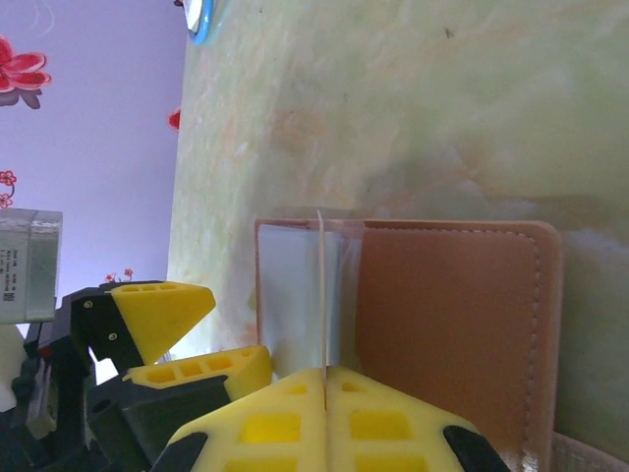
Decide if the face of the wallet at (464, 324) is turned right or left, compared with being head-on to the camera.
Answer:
left
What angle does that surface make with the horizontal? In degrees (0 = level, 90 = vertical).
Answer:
3 degrees
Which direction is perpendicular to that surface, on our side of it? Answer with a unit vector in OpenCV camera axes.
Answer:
x=-0.86, y=0.00, z=-0.51
